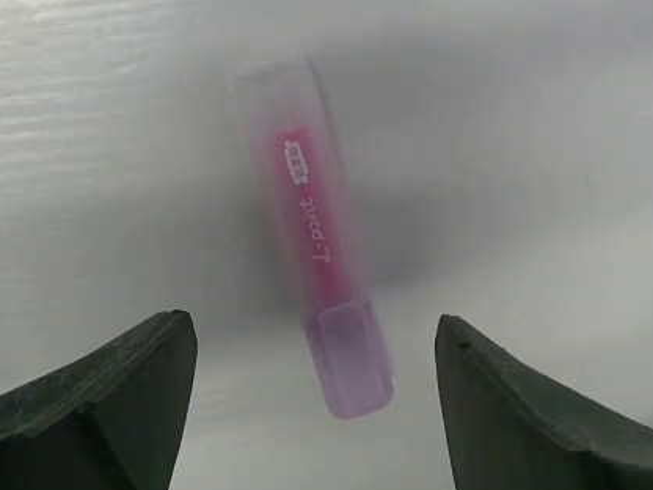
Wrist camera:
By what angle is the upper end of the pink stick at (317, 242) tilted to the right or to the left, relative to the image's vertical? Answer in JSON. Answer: {"direction": "left", "degrees": 14}
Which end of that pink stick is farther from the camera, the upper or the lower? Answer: Lower.
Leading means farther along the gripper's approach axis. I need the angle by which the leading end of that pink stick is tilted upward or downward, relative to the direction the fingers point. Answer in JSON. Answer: {"direction": "up", "degrees": 55}
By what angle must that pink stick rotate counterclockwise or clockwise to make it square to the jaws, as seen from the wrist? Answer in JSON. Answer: {"turn": "CW", "degrees": 16}
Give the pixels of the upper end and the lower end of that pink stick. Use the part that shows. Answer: (272, 66) and (360, 415)
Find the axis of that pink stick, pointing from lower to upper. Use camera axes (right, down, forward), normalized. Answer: x=-0.23, y=-0.94, z=-0.24
